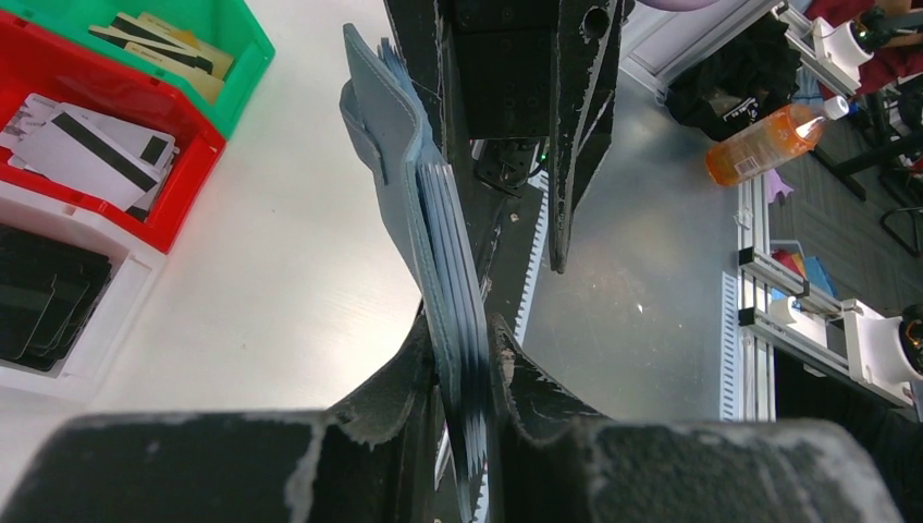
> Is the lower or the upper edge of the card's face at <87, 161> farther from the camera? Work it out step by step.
Normal (right, down, forward): [0.45, -0.21, -0.87]
Result: Upper.
